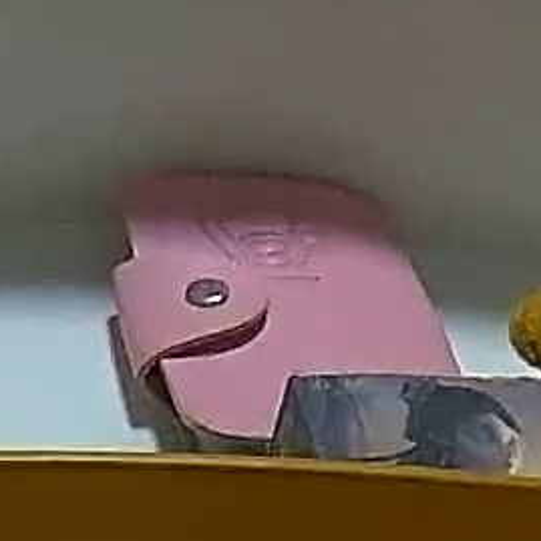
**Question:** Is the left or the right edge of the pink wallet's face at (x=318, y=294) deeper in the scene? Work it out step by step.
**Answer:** Normal (right, down, forward): (0.18, -0.80, -0.57)
Result: The right edge.

